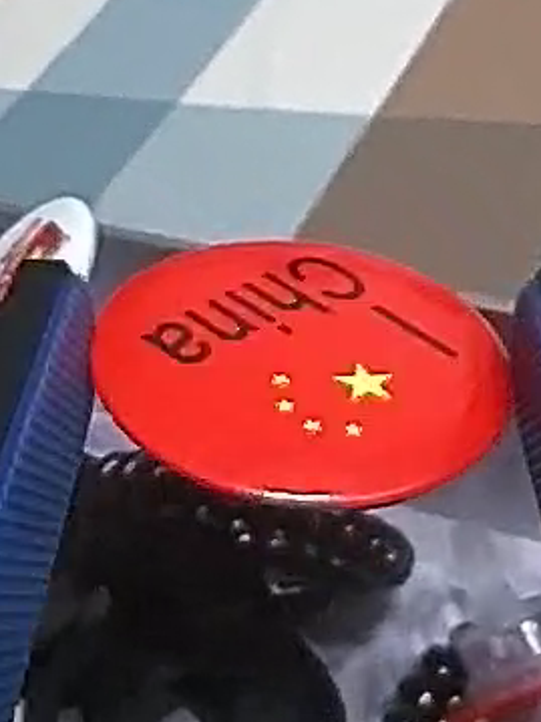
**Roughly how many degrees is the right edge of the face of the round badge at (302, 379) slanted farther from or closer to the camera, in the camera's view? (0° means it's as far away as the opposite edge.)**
farther from the camera by 4°

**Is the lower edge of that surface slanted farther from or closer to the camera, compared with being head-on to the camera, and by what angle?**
closer to the camera by 45°

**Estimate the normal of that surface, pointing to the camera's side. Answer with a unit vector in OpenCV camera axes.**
x=0.04, y=-0.72, z=-0.70

